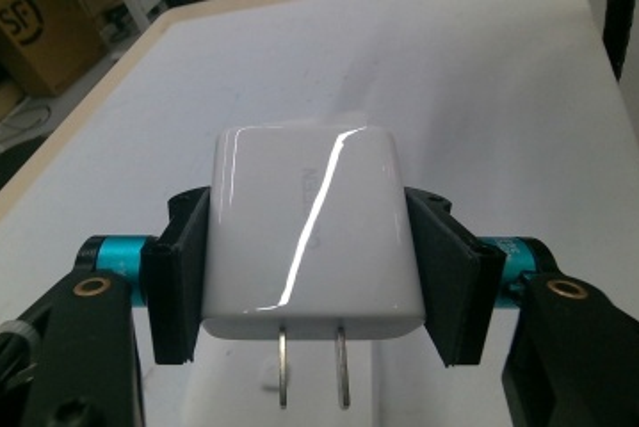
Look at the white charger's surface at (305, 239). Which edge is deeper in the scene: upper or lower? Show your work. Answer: Normal (right, down, forward): x=0.05, y=-0.43, z=-0.90
Result: upper
